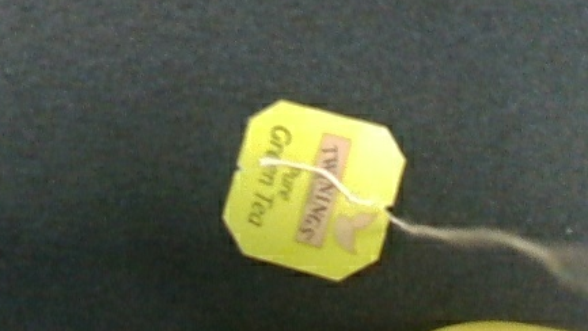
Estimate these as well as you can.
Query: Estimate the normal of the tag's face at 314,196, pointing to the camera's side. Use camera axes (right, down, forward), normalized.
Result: (0.04, 0.02, -1.00)
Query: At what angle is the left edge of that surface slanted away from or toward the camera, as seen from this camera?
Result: toward by 4 degrees
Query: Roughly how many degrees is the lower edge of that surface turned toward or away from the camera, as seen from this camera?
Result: away by 3 degrees
